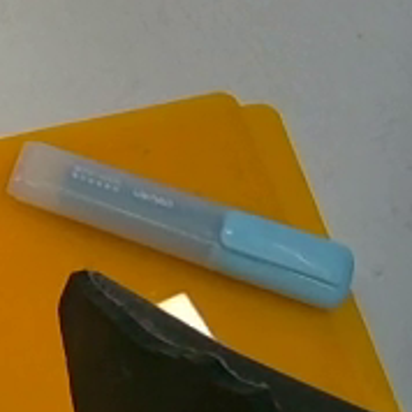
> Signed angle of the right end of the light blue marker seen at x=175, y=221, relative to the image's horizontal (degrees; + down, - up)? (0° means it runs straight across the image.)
19
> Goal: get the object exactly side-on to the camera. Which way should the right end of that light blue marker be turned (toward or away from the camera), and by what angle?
Turn it 3° toward the camera.
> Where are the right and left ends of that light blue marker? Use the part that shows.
x=353, y=284 and x=15, y=165
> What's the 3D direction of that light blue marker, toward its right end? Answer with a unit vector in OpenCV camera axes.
x=0.94, y=0.34, z=0.08
